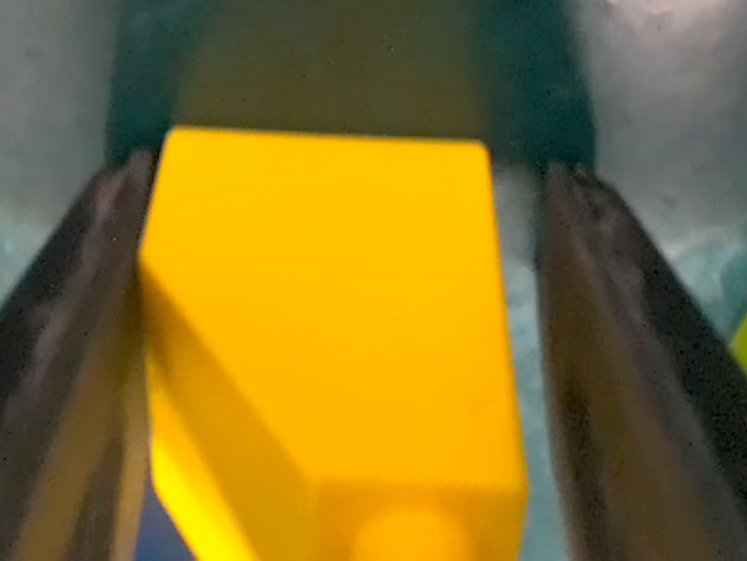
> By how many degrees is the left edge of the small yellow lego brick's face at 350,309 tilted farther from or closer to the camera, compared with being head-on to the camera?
2° closer to the camera
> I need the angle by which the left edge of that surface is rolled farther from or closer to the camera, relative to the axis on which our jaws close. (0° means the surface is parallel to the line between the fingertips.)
2° closer to the camera
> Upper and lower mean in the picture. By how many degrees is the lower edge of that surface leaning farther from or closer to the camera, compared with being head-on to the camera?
28° closer to the camera
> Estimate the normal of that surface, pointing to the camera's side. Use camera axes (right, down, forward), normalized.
[0.04, -0.49, -0.87]
